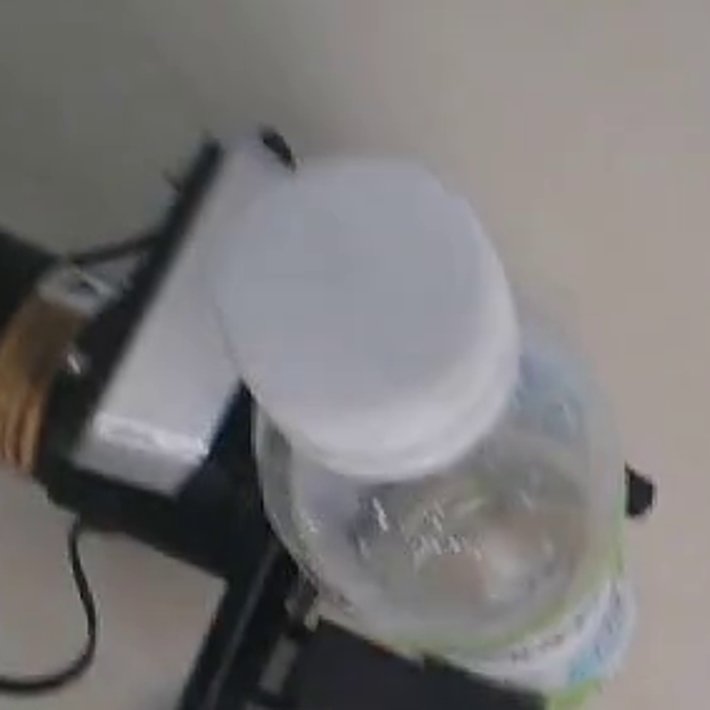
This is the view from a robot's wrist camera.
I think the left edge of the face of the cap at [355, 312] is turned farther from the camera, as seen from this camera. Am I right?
Yep.
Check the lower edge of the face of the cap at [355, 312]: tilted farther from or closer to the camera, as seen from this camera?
Closer.
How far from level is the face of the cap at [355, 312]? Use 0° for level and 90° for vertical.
8 deg.
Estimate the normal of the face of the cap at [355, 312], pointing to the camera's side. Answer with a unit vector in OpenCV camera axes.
x=-0.22, y=-0.28, z=-0.93
